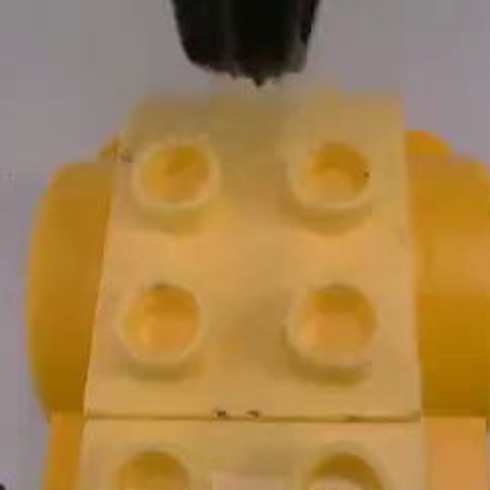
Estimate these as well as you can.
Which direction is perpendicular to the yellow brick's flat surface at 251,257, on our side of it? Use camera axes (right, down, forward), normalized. x=-0.06, y=-0.44, z=-0.90
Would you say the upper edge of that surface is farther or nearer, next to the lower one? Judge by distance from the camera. farther
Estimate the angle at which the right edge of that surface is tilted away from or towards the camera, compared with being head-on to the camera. 3 degrees towards
